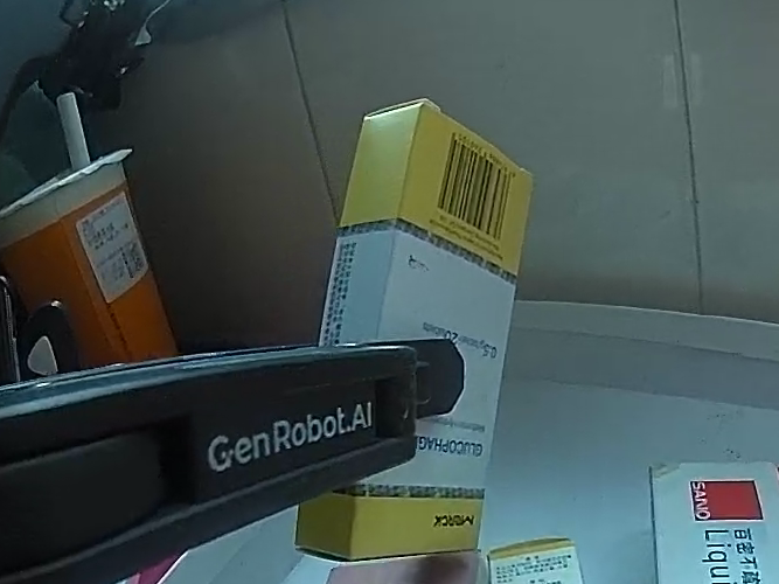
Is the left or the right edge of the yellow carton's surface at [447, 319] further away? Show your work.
Normal (right, down, forward): [0.69, -0.05, -0.72]
Result: the right edge
